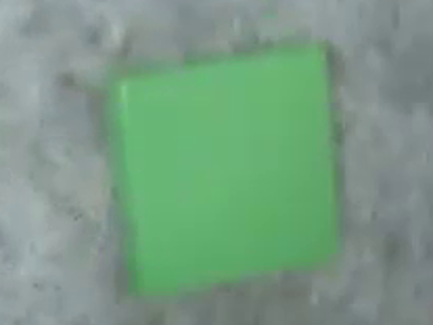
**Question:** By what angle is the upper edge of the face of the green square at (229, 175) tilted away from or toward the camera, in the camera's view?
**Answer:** 8 deg toward

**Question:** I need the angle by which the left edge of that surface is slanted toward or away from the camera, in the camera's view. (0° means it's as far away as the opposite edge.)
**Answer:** 22 deg toward

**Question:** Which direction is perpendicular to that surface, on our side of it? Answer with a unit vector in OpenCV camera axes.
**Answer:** x=0.36, y=0.11, z=-0.93

